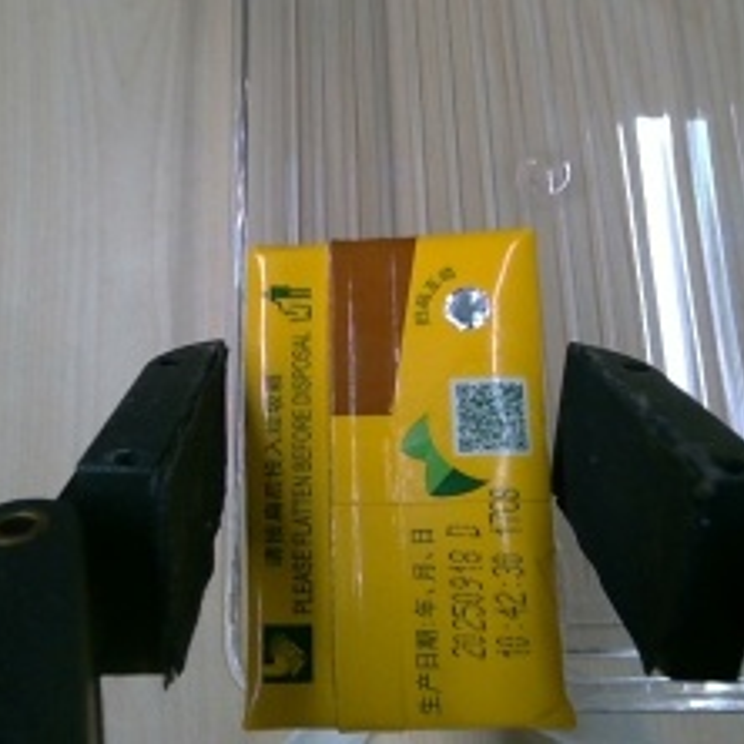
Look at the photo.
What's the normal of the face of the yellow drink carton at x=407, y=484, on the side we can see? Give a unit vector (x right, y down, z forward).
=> (-0.02, -0.17, -0.99)
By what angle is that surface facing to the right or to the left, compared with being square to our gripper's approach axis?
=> 6 deg left
